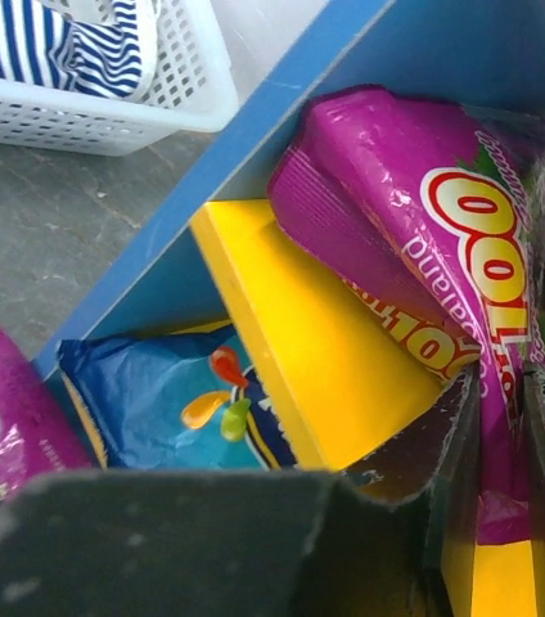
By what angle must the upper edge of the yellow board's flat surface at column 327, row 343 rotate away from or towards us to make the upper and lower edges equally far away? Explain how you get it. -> Normal (right, down, forward): (0.45, -0.38, -0.81)
Result: turn it towards us by 23°
